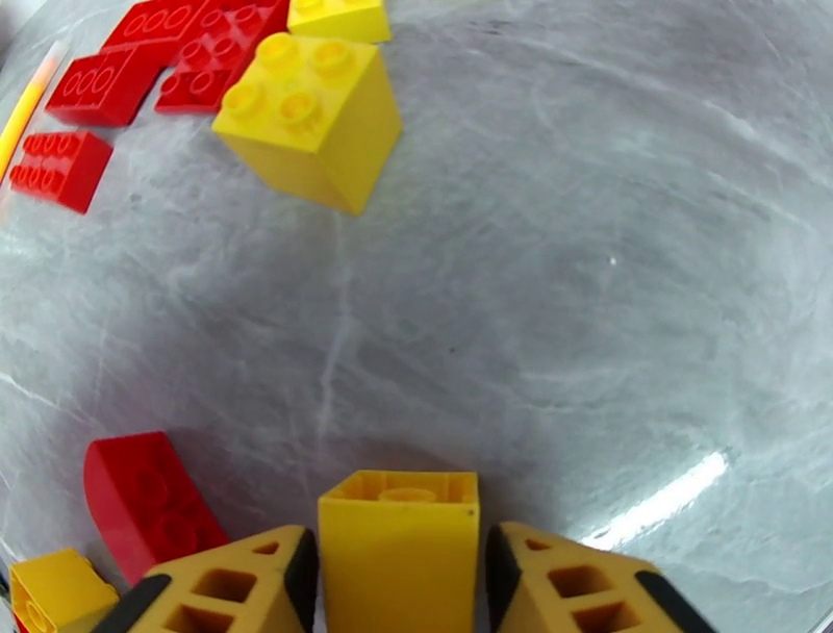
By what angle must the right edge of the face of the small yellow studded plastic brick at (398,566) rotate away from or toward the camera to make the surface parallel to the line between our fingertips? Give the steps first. Normal (right, down, forward): (-0.13, -0.12, -0.99)
Line between the fingertips: (1.00, 0.00, 0.04)
Result: Turn it away from the camera by 9 degrees
